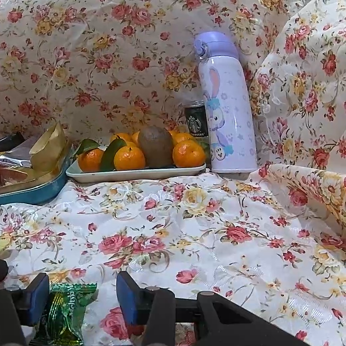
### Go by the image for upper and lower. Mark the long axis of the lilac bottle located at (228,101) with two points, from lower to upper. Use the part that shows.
(237,172) and (210,31)

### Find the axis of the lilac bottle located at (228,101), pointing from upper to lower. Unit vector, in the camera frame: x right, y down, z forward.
(0.08, 1.00, 0.03)

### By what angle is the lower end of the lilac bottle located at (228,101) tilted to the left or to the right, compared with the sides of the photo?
right by 11°

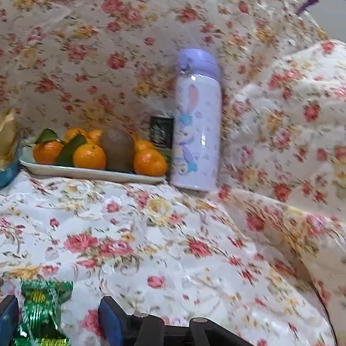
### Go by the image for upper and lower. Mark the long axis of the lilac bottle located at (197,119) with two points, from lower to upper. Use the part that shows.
(191,189) and (198,49)

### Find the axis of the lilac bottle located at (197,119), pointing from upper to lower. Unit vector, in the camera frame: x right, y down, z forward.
(-0.13, 0.99, -0.01)

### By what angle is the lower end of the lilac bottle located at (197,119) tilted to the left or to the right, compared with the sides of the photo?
left by 3°

